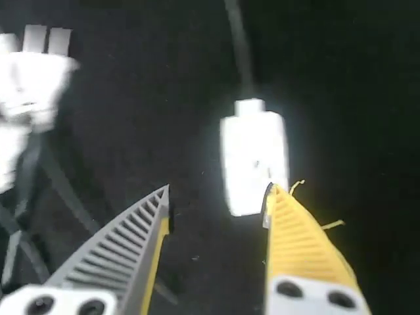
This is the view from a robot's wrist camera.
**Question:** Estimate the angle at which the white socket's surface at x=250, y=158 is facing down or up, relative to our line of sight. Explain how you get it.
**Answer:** Normal (right, down, forward): [0.01, 0.09, -1.00]
Result: down by 5°

